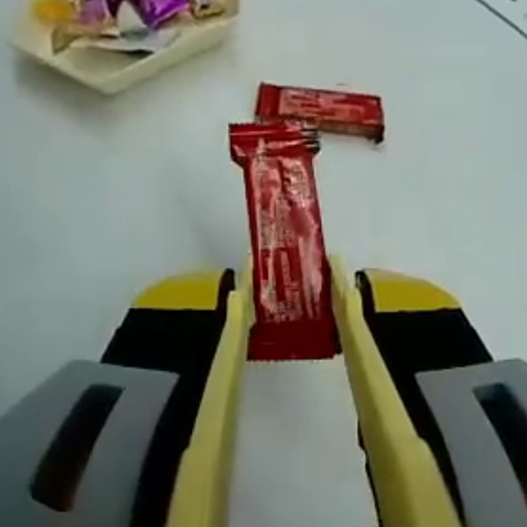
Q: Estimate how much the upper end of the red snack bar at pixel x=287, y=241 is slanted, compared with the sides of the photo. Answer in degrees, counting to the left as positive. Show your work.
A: Ends: upper x=272, y=120; lower x=303, y=360
Result: 7
